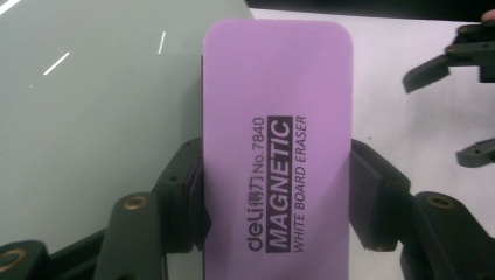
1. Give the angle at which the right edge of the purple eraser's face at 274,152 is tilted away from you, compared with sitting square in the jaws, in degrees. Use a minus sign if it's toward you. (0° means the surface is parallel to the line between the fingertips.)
1
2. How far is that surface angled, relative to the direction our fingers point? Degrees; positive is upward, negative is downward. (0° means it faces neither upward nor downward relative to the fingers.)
16
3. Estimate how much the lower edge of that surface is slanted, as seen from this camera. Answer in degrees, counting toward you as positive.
-5
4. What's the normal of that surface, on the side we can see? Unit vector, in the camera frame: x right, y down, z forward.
[0.02, 0.03, -1.00]
